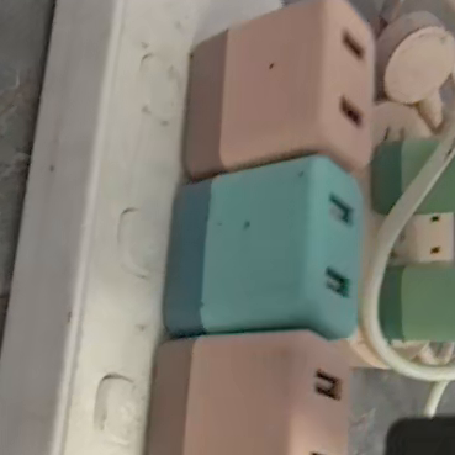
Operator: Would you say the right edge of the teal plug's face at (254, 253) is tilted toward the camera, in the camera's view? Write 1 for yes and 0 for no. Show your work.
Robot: Normal (right, down, forward): x=-0.52, y=-0.33, z=-0.79
Result: 1
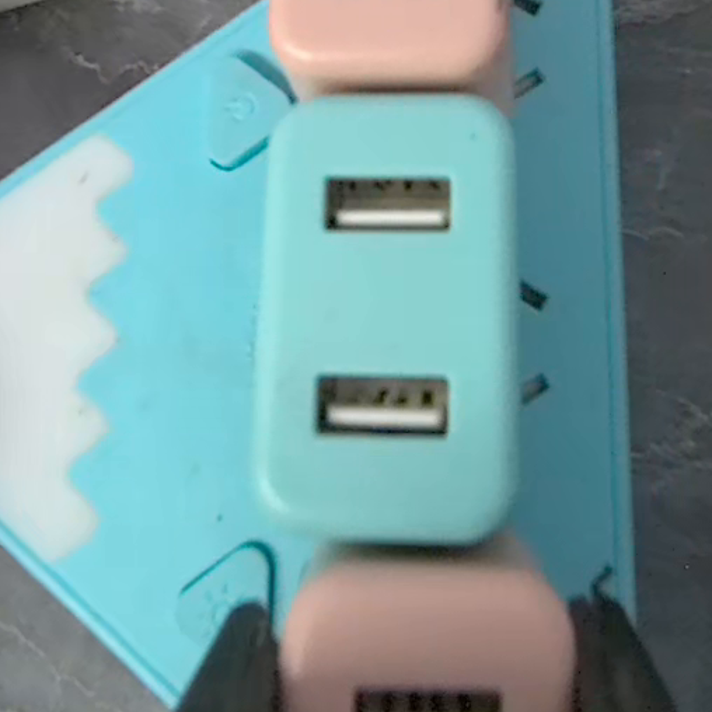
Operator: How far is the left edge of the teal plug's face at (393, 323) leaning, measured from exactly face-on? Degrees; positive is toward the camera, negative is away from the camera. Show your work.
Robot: Normal (right, down, forward): x=-0.07, y=-0.08, z=-0.99
Result: -2
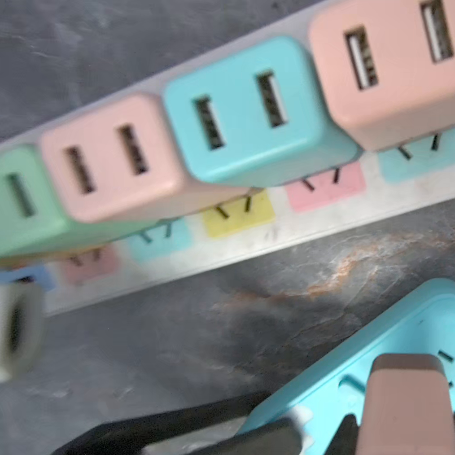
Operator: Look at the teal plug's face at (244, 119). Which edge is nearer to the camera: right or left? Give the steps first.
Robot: Normal (right, down, forward): x=-0.57, y=0.14, z=-0.81
Result: Right
